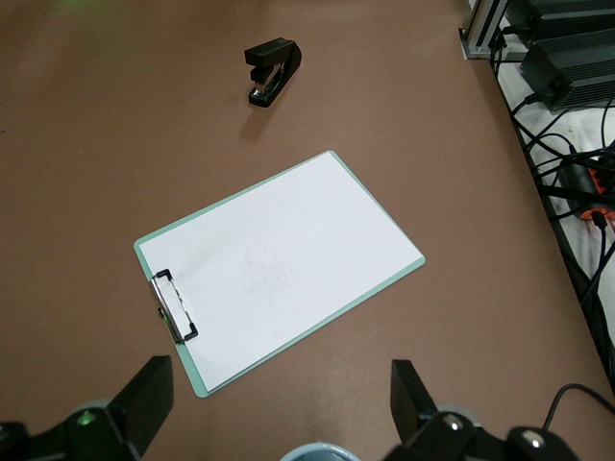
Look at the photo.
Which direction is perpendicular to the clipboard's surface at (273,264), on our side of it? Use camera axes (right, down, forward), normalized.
[0.00, -0.53, -0.85]
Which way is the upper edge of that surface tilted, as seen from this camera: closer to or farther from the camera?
Farther from the camera
